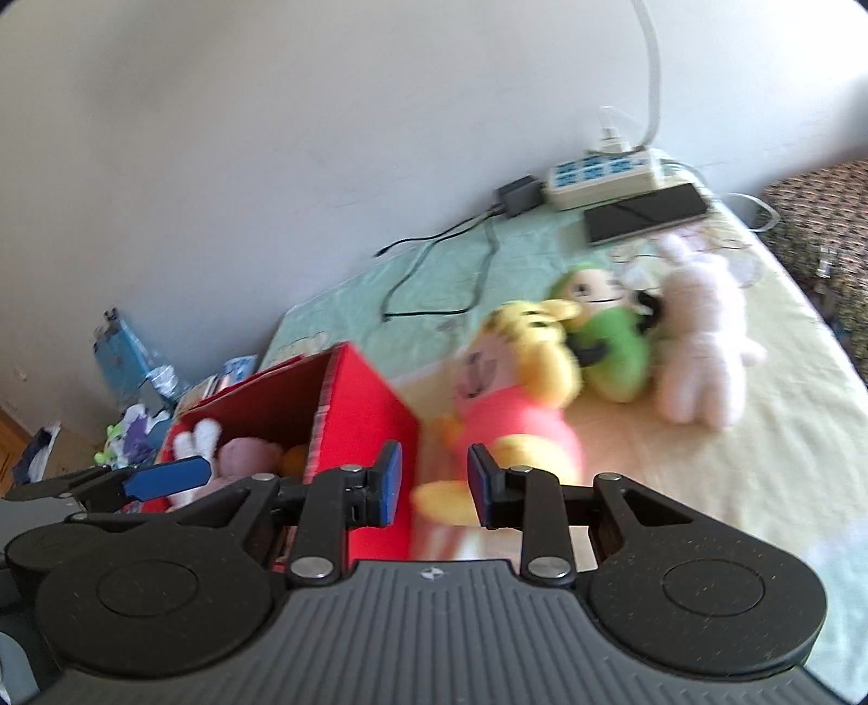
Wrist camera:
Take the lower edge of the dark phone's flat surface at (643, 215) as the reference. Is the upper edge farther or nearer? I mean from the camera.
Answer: Farther
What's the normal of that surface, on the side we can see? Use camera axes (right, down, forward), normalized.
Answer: [-0.51, -0.60, -0.62]
